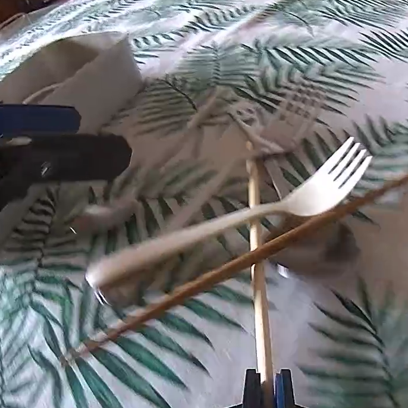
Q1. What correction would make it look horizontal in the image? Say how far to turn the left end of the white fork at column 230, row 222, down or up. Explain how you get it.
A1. Ends: left column 86, row 279; right column 377, row 173
Result: turn it 20° up

